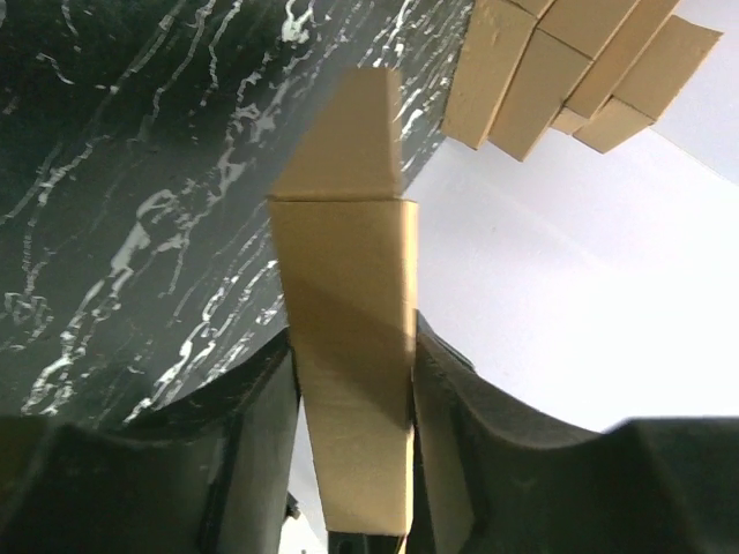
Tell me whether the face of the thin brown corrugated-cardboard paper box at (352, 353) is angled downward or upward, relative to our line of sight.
Down.

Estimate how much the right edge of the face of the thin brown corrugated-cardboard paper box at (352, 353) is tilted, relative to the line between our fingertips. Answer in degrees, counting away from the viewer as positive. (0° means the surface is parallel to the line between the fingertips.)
-6

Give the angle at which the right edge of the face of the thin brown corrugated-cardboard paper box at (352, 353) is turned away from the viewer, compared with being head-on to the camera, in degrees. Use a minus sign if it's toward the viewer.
-10

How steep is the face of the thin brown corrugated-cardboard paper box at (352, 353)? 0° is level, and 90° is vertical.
71 degrees.

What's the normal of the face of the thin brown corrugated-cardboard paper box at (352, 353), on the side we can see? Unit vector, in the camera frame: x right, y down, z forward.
(-0.10, 0.50, -0.86)

